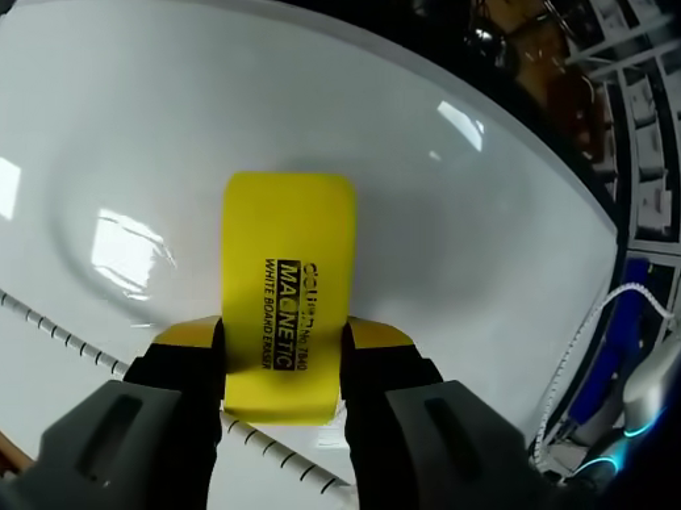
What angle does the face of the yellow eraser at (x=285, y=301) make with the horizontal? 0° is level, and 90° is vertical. 5 deg
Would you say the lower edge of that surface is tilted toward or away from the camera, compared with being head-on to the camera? Away from the camera
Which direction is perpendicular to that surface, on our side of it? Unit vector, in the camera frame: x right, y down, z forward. (0.20, 0.11, -0.97)
